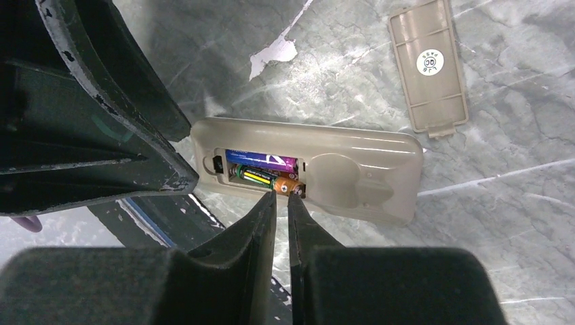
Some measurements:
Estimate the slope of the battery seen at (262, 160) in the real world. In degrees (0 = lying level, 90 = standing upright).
1 degree
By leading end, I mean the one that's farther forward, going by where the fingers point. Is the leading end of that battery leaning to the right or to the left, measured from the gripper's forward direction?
to the left
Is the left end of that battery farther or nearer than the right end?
farther
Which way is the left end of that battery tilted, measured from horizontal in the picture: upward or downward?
upward
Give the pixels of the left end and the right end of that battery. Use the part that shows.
(225, 155) and (297, 166)
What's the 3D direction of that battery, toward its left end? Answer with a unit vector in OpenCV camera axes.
(-0.92, -0.14, 0.37)
